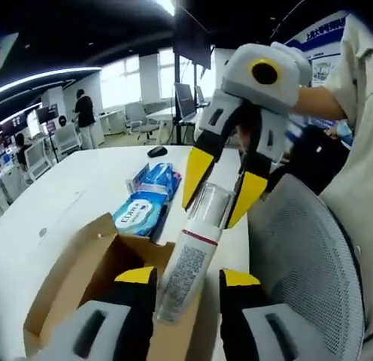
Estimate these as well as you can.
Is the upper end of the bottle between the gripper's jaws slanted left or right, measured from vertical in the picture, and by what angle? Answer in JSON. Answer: {"direction": "right", "degrees": 23}
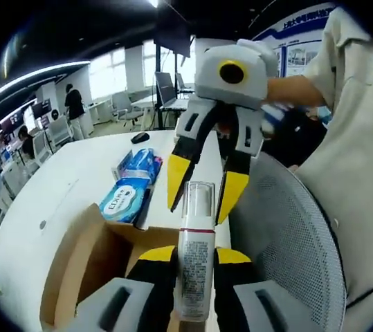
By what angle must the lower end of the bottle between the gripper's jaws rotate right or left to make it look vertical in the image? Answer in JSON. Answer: {"turn": "right", "degrees": 4}
